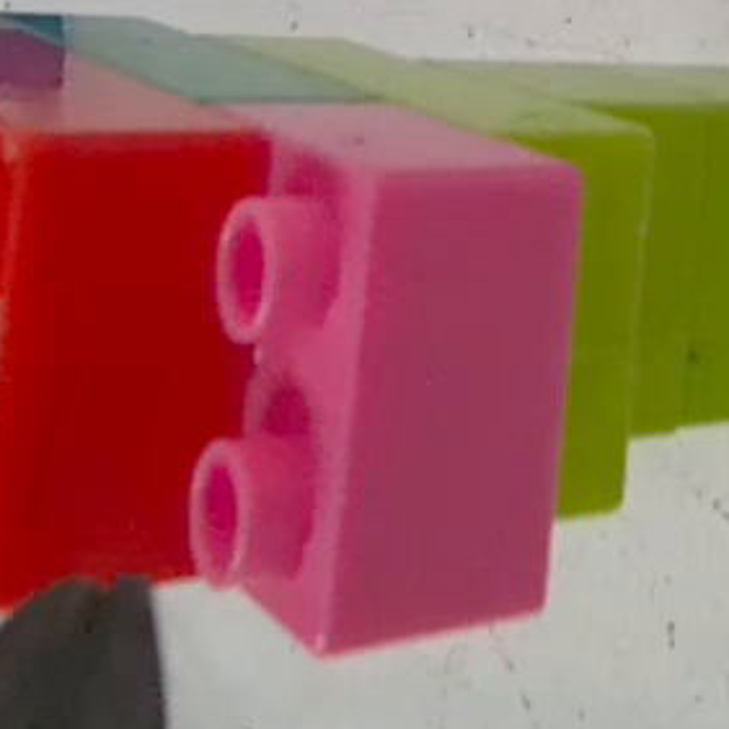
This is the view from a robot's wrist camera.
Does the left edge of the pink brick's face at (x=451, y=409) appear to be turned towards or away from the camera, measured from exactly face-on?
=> Towards
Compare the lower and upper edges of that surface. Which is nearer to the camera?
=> Upper
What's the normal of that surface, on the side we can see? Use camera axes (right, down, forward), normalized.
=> [0.45, 0.25, -0.86]
